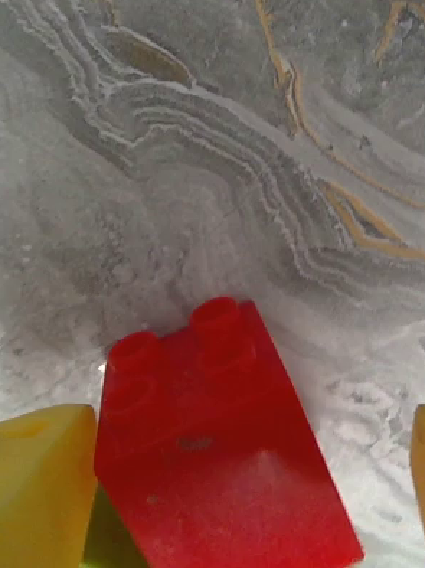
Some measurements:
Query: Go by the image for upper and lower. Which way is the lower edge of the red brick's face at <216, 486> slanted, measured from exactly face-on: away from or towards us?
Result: away
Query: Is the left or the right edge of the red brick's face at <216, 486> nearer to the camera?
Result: left
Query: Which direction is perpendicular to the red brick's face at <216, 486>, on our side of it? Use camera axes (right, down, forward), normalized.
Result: x=0.11, y=0.34, z=-0.93
